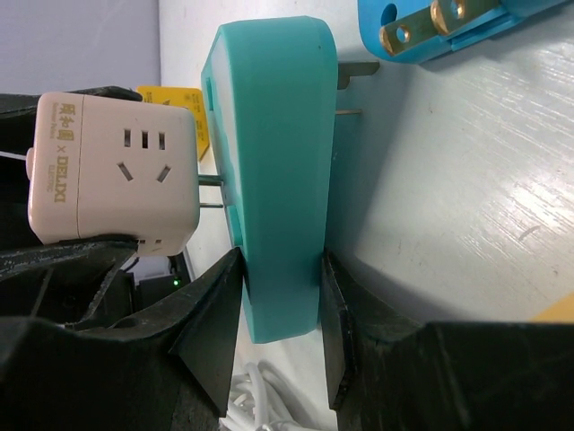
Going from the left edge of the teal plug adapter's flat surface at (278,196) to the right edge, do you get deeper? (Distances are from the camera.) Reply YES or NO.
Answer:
YES
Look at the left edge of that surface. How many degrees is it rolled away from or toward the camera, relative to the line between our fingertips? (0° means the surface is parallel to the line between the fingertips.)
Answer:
12° toward the camera
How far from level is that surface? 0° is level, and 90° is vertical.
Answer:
77°
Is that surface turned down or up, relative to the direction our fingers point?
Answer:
up
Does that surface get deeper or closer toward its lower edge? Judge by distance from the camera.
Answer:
deeper
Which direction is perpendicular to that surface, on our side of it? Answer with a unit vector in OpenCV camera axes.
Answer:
[0.18, 0.58, -0.79]
